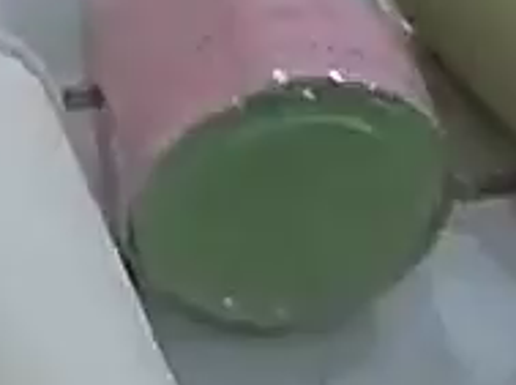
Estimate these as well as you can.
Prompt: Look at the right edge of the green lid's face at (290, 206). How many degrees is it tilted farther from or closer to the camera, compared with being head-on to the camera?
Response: farther by 15°

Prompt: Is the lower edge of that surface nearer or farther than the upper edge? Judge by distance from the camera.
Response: farther

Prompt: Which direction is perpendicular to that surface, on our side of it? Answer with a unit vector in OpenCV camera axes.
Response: (0.20, 0.59, -0.79)

